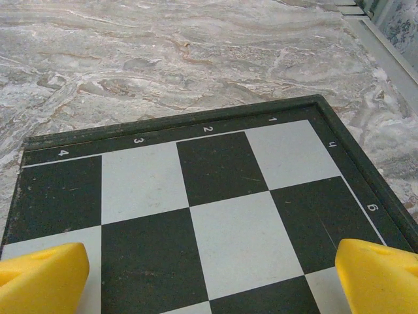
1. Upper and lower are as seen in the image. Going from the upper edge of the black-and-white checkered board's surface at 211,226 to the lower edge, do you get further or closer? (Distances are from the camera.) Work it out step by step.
Normal (right, down, forward): x=0.02, y=-0.59, z=-0.81
Result: closer
